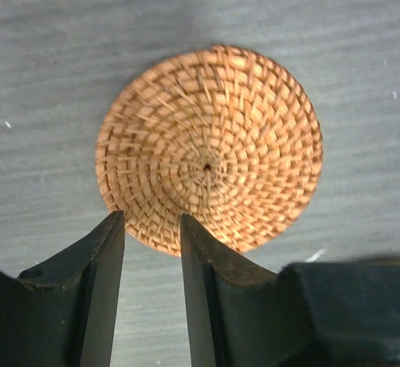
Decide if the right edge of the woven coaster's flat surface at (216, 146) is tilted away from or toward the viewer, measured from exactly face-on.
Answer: away from the viewer
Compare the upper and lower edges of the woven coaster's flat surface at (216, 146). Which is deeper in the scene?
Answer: the lower edge
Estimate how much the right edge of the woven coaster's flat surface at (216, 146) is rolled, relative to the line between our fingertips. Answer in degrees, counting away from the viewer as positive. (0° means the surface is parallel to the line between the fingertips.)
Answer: -2
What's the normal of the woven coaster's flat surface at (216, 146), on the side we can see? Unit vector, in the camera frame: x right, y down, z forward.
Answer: x=0.10, y=0.42, z=-0.90
